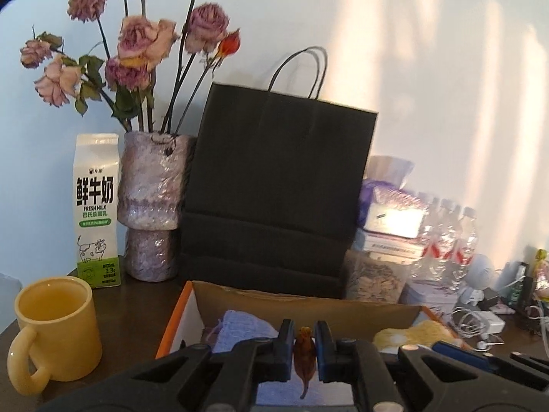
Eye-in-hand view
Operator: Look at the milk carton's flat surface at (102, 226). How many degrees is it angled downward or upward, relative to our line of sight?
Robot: 15° down
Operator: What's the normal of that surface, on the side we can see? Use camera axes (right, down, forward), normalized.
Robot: x=0.61, y=0.23, z=-0.76
